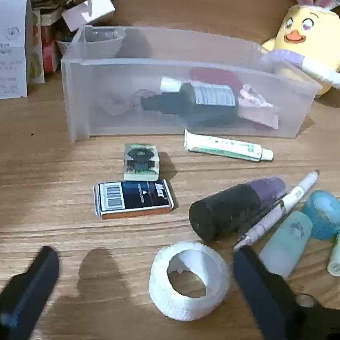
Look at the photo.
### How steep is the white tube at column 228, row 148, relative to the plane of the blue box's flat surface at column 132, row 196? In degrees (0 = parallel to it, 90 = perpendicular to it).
3 degrees

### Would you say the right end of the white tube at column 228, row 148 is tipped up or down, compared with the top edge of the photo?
down

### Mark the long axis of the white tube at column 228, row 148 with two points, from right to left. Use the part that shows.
column 273, row 157 and column 183, row 140

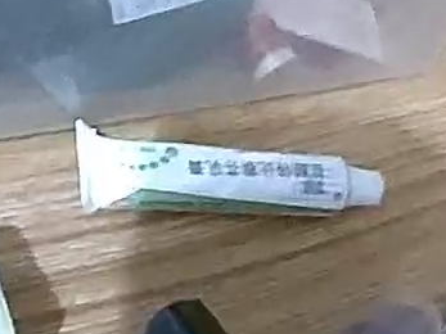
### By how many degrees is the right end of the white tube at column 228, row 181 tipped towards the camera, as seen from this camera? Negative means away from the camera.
-18

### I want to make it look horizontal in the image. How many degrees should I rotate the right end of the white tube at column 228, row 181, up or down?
turn it 4 degrees up

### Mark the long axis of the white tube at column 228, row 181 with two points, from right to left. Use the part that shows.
column 383, row 190 and column 71, row 170

